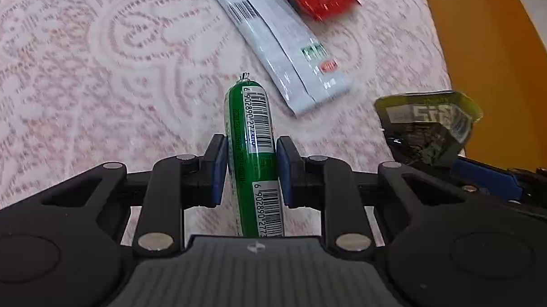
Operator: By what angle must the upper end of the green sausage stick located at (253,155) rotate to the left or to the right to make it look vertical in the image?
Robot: Turn it right by 6°.
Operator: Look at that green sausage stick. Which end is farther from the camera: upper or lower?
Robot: Upper.
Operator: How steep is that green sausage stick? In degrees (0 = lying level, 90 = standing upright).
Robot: 6°.
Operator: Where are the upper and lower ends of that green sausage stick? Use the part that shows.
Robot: (244,72) and (262,238)
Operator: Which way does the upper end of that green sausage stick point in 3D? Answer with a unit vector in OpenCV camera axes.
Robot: x=-0.13, y=-0.97, z=0.21
